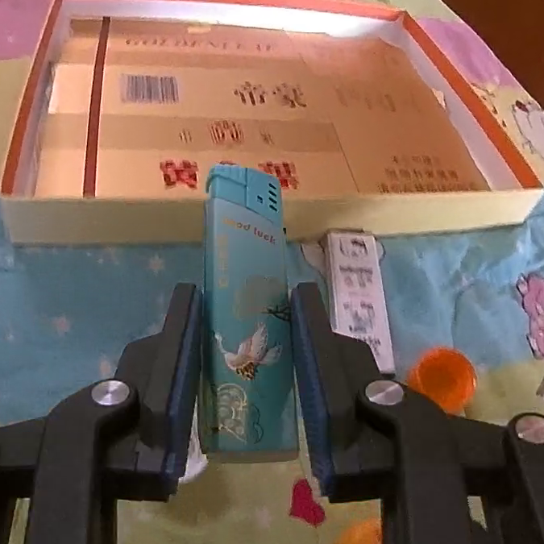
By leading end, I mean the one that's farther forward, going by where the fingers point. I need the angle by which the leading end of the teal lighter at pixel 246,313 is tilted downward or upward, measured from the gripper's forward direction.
upward by 39 degrees

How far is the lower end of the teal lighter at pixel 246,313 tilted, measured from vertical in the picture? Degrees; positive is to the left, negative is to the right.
-1

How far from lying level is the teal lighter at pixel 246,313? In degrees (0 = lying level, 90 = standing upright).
10 degrees

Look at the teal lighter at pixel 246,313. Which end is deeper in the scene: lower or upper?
the upper end

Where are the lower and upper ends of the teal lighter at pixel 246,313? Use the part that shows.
249,461 and 243,163

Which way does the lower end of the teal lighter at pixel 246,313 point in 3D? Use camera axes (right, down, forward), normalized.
(0.04, 0.91, -0.40)

